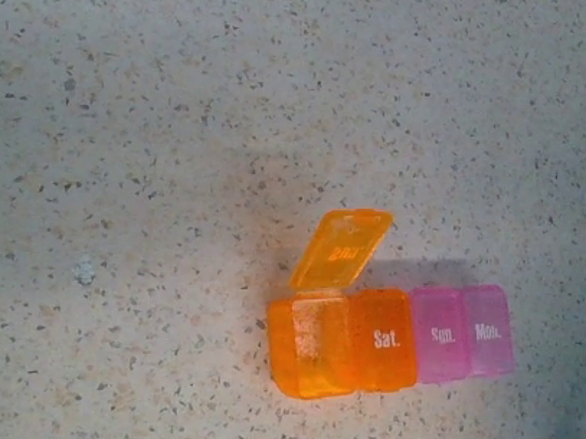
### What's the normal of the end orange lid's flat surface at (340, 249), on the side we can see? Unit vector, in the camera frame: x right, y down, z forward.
(0.33, 0.67, -0.67)

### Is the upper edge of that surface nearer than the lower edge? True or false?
True

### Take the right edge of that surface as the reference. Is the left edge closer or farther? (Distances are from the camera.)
Closer

